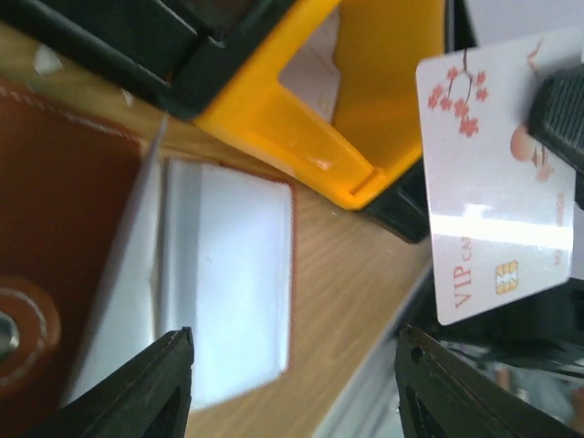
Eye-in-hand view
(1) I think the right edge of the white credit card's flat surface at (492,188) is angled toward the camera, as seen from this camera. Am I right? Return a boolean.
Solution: false
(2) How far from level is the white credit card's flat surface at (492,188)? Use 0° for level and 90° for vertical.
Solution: 48°
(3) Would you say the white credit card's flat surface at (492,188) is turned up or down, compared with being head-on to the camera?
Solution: down
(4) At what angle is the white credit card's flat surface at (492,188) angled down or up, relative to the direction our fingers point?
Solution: 6° up
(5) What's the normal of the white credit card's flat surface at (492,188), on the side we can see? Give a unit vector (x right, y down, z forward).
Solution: [0.17, 0.32, -0.93]
